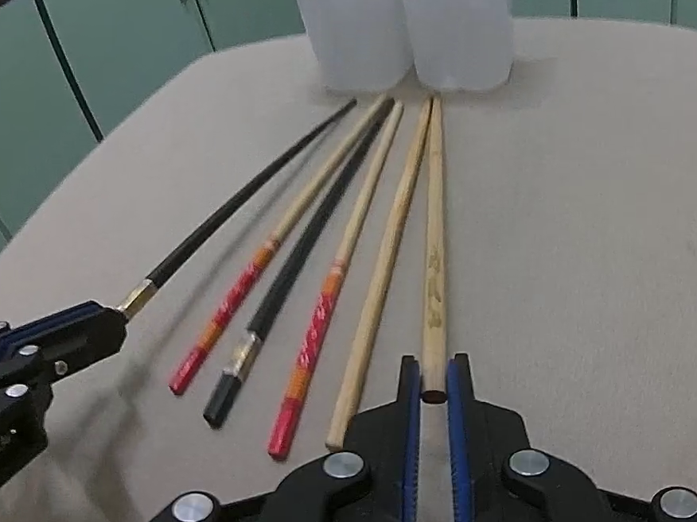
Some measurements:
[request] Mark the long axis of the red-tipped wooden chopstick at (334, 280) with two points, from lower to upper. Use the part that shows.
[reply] (275, 459) and (401, 103)
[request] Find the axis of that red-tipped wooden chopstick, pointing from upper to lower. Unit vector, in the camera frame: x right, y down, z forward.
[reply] [-0.25, 0.71, -0.66]
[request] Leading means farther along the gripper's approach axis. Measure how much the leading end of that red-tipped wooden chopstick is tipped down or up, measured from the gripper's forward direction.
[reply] up by 29 deg
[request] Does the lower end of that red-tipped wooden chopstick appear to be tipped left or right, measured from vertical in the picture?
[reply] left
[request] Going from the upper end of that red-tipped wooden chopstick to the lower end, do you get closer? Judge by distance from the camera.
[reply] yes
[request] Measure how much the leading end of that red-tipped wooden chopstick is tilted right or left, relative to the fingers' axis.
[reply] right by 9 deg
